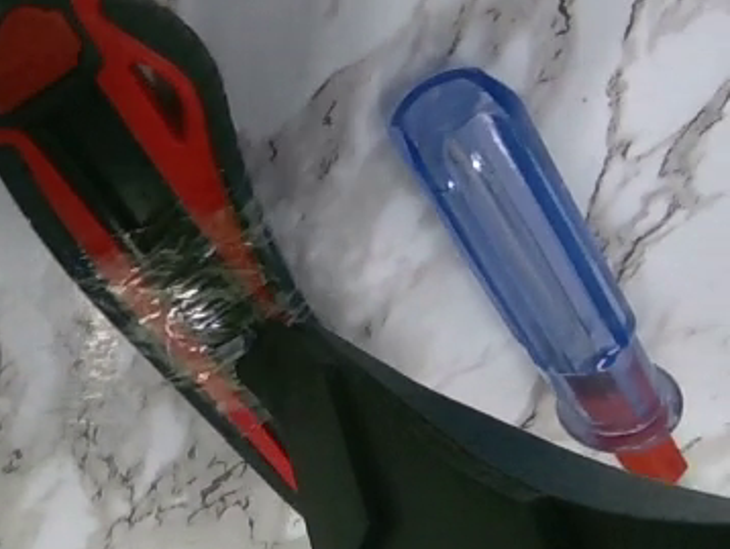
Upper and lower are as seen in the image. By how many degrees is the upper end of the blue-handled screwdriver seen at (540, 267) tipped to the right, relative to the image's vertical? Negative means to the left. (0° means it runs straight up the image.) -29
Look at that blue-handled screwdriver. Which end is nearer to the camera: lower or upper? Upper.
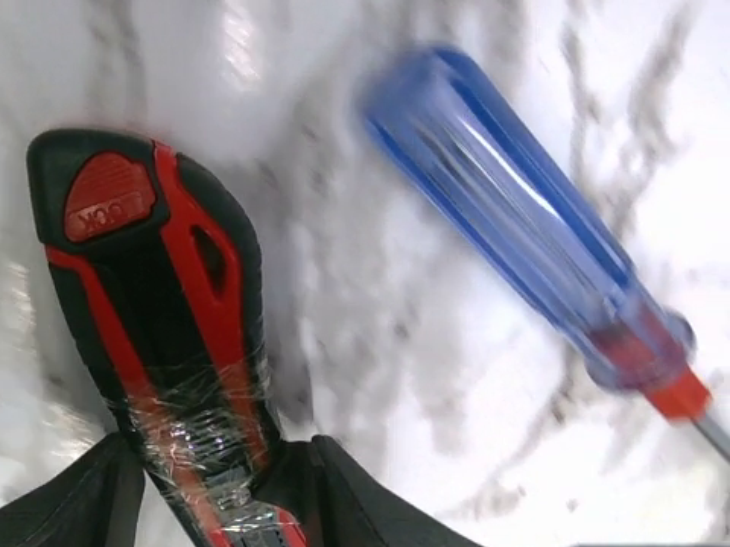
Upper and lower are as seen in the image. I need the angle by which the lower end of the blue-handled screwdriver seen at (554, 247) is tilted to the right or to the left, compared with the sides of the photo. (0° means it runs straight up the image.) Right by 39°.
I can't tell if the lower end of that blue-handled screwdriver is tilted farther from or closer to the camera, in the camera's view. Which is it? Farther.
